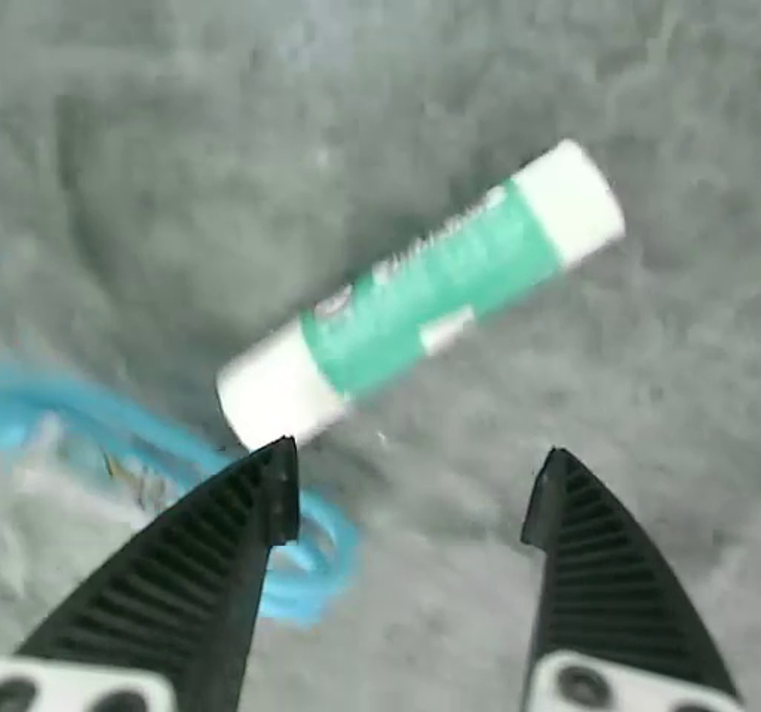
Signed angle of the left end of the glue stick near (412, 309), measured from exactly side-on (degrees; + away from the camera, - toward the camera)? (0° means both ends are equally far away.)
6

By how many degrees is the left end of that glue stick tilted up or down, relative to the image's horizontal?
Down by 34 degrees.

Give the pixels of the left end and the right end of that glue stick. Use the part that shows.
(233, 429) and (605, 178)

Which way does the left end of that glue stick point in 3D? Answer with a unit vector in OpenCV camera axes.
x=-0.82, y=0.55, z=0.18

